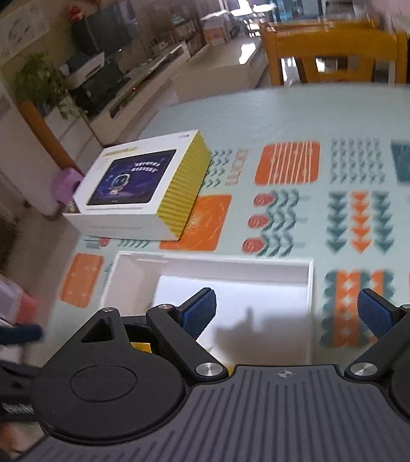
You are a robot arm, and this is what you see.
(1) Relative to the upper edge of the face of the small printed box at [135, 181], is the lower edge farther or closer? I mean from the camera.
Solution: closer
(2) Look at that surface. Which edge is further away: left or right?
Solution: the left edge
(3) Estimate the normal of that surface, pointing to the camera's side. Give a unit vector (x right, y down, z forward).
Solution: (-0.39, -0.54, -0.75)
